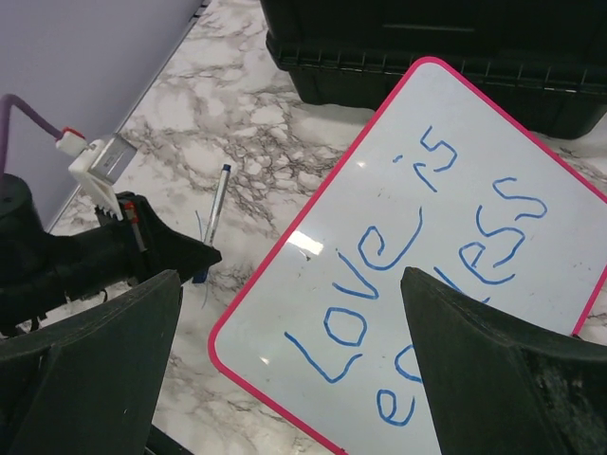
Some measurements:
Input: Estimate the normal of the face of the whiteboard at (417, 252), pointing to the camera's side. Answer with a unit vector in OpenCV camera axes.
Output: (0.16, -0.14, -0.98)
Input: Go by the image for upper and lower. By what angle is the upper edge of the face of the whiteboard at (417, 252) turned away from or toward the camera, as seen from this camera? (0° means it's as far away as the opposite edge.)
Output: 5 deg away from the camera.
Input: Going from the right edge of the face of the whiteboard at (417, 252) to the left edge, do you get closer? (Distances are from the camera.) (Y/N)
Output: Y
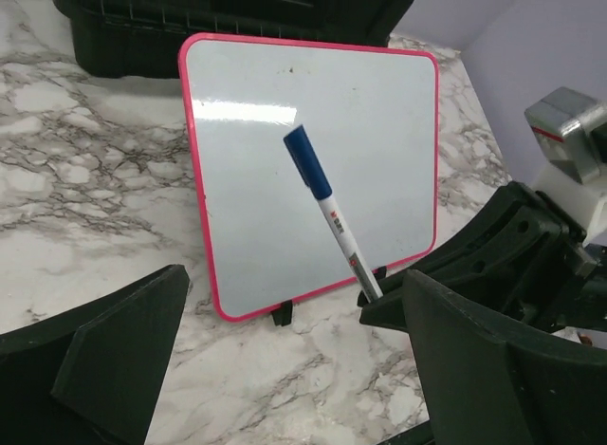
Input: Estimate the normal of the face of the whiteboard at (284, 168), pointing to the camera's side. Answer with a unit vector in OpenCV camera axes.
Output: (0.56, 0.15, -0.81)
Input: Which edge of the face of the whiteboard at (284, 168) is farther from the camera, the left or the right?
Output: The right edge.
